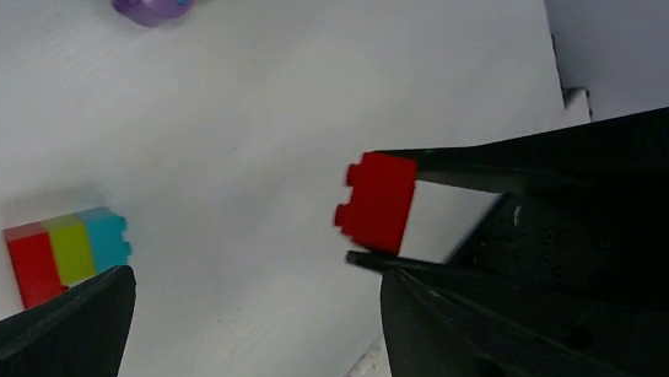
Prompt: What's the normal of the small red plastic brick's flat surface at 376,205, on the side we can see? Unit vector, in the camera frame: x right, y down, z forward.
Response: (-0.12, -0.26, -0.96)

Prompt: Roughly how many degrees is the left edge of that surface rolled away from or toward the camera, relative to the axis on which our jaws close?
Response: Away from the camera by 14 degrees

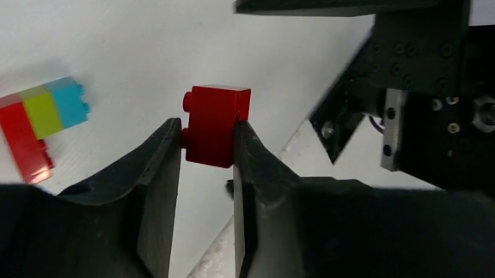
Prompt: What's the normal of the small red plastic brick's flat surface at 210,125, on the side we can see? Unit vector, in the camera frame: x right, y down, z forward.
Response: (-0.12, 0.14, -0.98)

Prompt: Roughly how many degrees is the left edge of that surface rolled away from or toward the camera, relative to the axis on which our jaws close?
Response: Away from the camera by 12 degrees

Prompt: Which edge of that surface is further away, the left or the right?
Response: The left edge

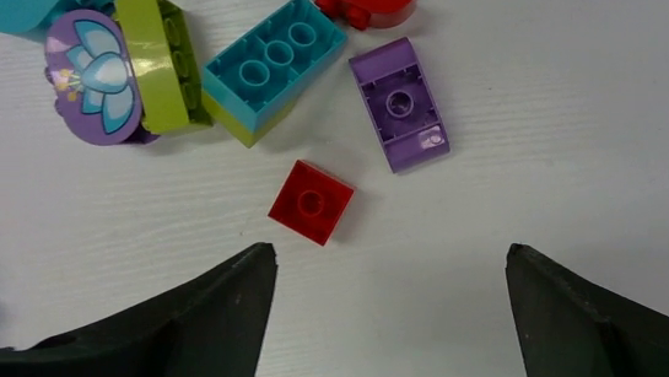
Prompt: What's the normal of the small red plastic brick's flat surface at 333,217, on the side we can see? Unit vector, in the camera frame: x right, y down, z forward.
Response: (-0.10, 0.06, -0.99)

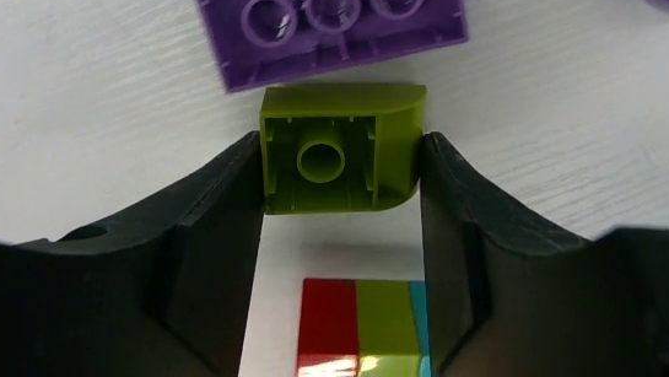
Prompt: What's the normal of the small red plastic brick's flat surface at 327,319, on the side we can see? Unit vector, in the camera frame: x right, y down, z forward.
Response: (0.01, -0.82, -0.57)

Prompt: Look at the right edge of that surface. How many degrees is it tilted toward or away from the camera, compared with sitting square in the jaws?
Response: Away from the camera by 2 degrees

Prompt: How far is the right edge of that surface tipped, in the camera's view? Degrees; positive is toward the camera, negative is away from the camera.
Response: 0

